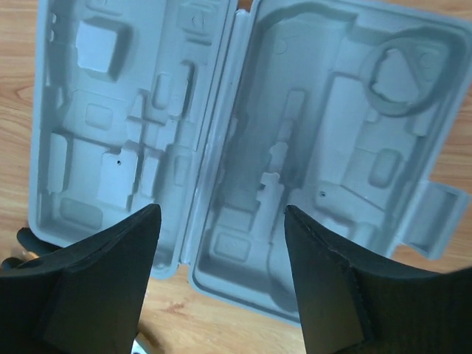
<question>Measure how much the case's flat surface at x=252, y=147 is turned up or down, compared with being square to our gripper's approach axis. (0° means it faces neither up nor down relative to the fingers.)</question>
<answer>38° up</answer>
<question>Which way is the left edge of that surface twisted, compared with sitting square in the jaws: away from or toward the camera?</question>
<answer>Away from the camera</answer>
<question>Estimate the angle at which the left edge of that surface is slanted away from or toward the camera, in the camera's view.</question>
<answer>6° away from the camera</answer>
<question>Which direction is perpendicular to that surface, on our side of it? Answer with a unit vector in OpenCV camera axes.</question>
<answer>x=-0.16, y=0.20, z=-0.97</answer>
